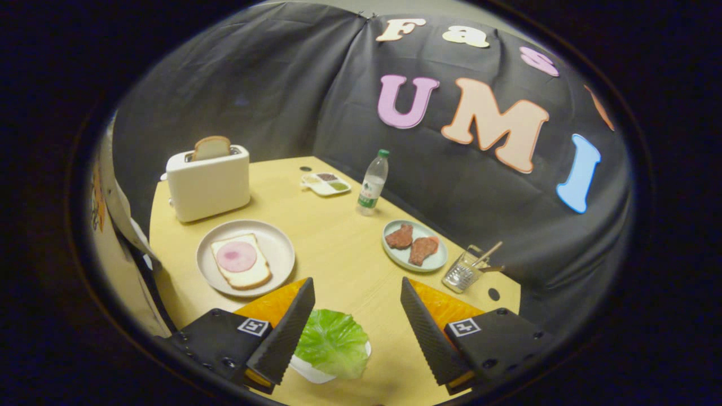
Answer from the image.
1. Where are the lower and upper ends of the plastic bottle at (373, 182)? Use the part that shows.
(362, 214) and (384, 149)
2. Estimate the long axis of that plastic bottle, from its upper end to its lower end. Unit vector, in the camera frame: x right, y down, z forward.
[-0.25, 0.88, 0.41]
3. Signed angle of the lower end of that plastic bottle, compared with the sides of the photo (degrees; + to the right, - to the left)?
-19
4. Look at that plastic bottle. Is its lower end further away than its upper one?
yes
